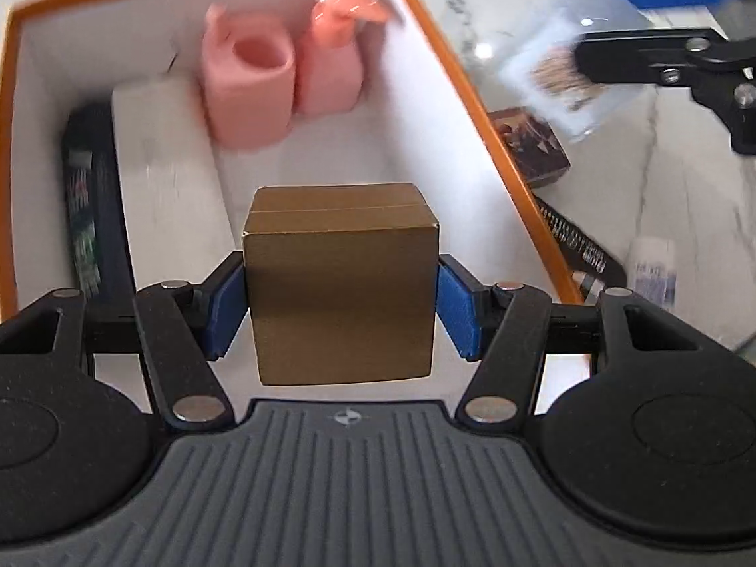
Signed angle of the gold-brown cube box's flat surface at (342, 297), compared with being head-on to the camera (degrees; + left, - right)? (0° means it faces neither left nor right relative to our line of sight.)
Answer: -2
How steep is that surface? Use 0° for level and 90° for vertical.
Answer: 43 degrees
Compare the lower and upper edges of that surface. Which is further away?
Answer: the lower edge
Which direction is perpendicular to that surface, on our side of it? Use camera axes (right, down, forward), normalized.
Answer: (0.10, 0.46, -0.88)
